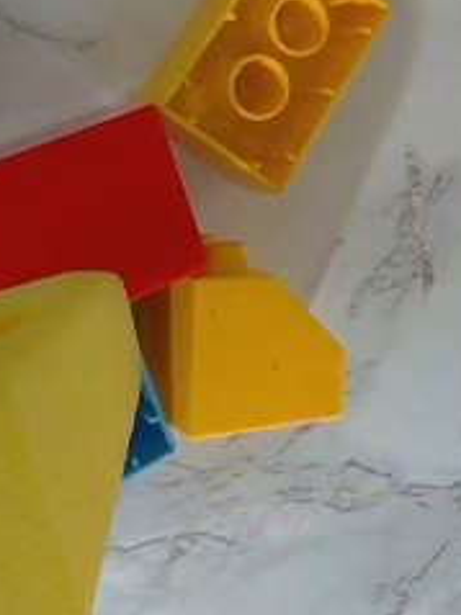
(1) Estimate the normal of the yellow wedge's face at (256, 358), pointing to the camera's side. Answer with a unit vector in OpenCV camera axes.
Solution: (0.35, 0.15, -0.92)
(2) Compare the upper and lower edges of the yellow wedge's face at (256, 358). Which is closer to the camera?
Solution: the upper edge
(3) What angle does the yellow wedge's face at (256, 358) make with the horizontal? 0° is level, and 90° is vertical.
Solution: 2°
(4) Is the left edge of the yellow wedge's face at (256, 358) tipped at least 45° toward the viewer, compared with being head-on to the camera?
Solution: no
